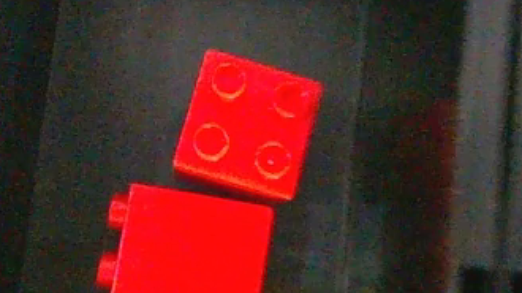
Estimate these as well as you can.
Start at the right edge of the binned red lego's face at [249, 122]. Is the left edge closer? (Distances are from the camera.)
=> Yes.
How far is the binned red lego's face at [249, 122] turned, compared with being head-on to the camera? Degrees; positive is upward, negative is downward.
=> 11
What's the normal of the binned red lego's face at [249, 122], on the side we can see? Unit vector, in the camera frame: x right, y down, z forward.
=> (0.19, -0.15, -0.97)
